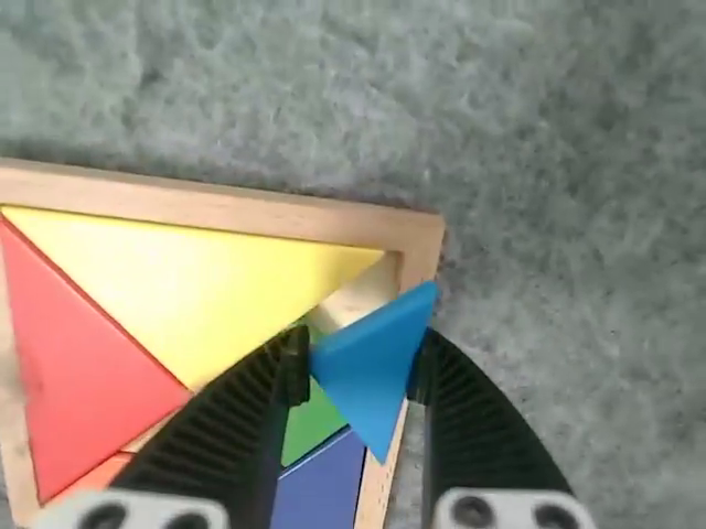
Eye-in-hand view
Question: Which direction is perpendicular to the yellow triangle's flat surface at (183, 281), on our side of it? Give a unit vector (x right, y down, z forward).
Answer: x=0.00, y=0.31, z=-0.95

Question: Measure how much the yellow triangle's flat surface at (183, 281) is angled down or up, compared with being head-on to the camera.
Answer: down by 21 deg

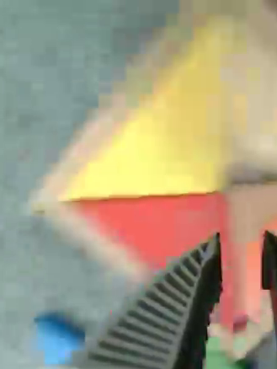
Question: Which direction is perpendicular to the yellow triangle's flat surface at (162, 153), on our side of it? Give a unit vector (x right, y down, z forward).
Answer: x=-0.32, y=0.16, z=-0.93

